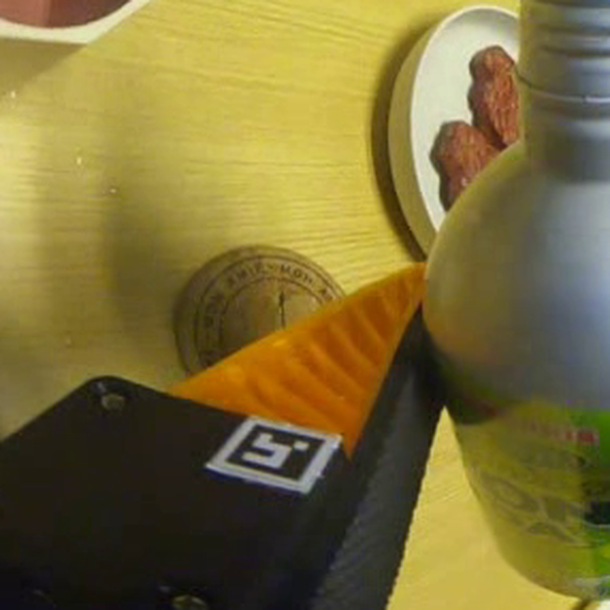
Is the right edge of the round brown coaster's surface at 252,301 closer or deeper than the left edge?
Deeper
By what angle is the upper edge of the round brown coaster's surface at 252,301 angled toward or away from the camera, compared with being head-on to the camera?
Away by 7°
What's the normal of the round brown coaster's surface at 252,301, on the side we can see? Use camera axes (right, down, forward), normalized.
(0.58, -0.12, -0.81)
